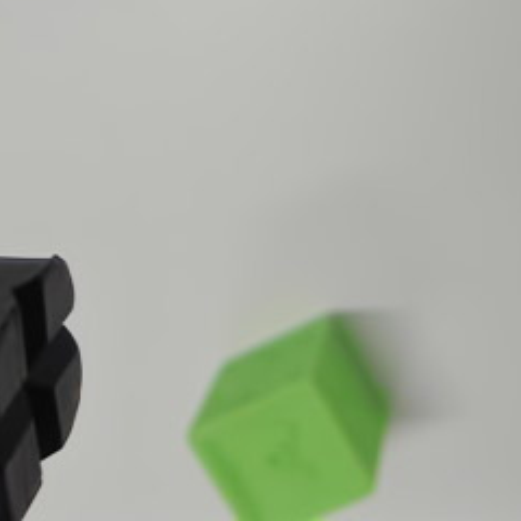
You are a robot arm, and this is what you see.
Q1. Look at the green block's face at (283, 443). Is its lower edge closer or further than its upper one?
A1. further

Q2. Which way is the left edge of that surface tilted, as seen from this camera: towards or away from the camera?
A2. away

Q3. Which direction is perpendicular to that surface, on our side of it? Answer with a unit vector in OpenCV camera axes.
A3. (-0.21, 0.40, -0.89)

